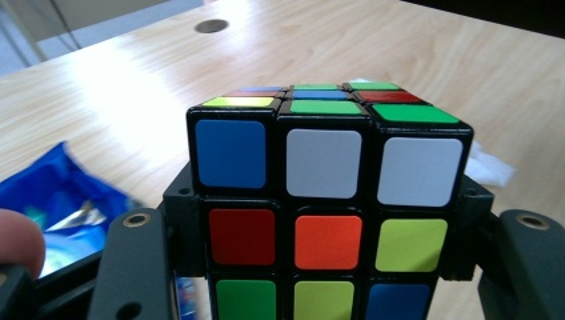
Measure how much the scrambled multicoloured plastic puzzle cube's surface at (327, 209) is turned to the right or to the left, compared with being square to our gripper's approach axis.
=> 4° to the left
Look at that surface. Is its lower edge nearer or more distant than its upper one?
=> More distant
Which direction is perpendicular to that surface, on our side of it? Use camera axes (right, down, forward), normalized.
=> (-0.07, 0.28, -0.96)
